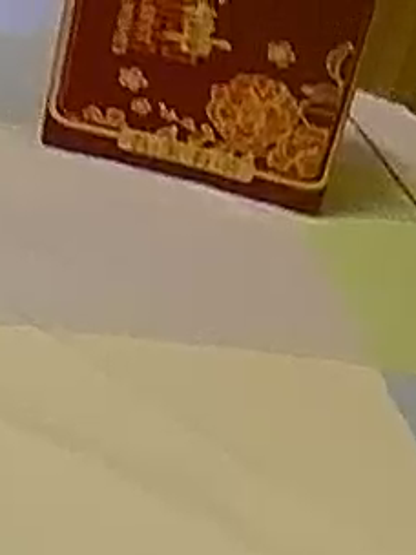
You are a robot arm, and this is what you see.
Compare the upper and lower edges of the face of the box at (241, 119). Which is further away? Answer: Lower.
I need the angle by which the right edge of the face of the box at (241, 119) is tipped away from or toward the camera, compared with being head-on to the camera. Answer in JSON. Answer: {"direction": "toward", "degrees": 1}
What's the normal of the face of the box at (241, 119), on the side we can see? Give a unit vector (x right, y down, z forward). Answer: (-0.05, 0.45, -0.89)
